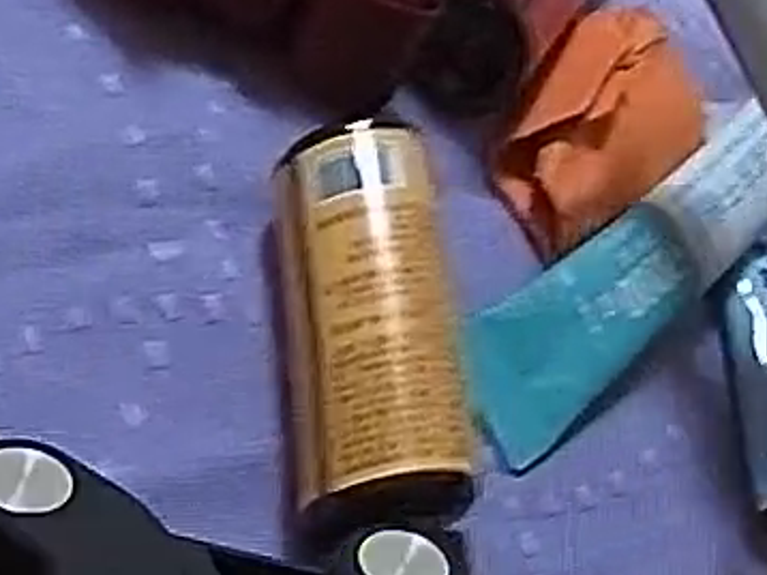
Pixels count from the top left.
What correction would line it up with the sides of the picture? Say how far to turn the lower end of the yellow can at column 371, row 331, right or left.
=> Turn it left by 7 degrees
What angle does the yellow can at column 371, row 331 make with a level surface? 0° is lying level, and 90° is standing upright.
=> 1 degree
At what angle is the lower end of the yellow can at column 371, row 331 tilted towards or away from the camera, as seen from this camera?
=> Towards the camera by 25 degrees
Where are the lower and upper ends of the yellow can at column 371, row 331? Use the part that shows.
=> column 391, row 536 and column 338, row 127
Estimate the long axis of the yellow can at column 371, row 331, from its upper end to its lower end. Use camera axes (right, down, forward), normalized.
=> (0.18, 0.88, -0.44)
